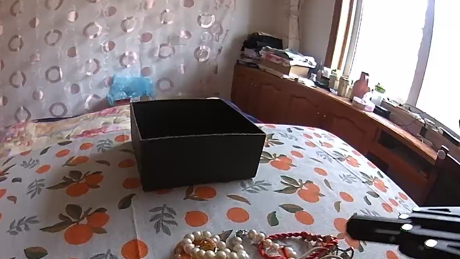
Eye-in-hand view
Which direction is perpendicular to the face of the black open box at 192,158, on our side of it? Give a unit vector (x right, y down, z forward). (0.41, 0.41, -0.82)
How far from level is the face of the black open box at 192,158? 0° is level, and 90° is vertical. 90 degrees
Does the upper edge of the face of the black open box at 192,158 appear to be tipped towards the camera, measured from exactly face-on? Yes
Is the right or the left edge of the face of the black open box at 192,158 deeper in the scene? The right edge
